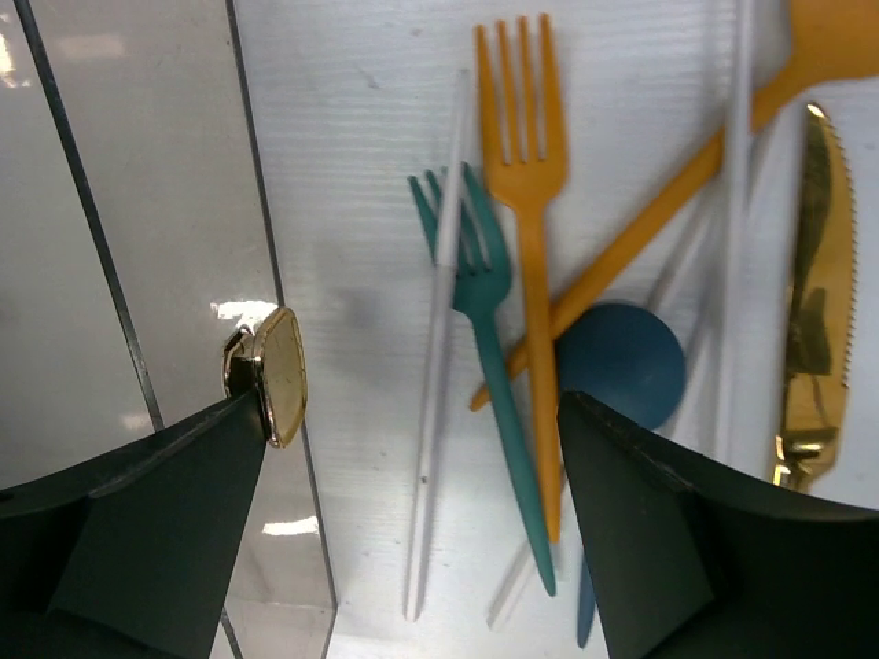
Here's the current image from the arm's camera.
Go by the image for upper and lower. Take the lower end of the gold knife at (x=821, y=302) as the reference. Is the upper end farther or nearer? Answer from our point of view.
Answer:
nearer
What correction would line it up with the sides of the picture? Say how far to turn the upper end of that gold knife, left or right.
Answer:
turn it left by 4 degrees
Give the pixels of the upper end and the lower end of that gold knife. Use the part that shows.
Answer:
(x=836, y=99) and (x=807, y=492)
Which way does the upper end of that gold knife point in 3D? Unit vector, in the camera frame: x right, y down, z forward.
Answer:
[-0.25, -0.87, -0.43]
